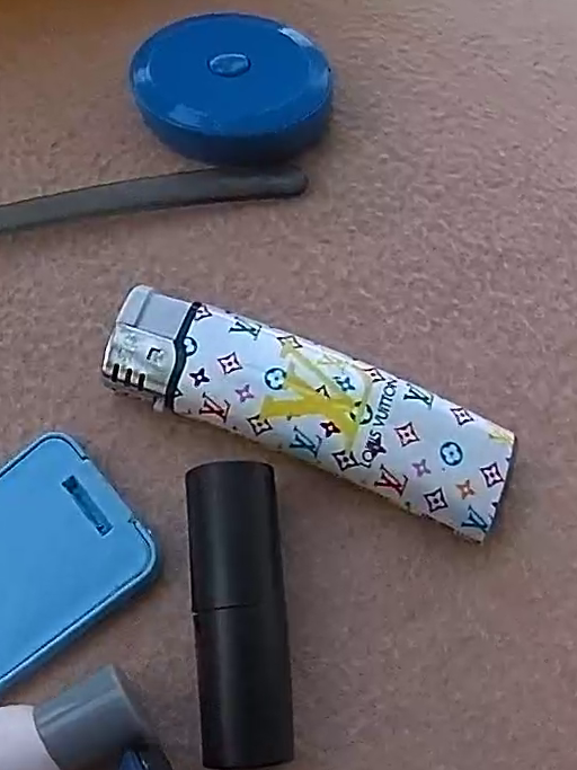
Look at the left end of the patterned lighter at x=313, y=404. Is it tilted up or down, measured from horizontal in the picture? Up
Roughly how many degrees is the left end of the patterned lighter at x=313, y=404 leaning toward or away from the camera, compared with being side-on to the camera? 5° away
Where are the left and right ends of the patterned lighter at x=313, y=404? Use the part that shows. x=112, y=329 and x=504, y=496
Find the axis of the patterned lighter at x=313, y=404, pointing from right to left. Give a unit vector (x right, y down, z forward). x=-0.93, y=-0.35, z=0.12
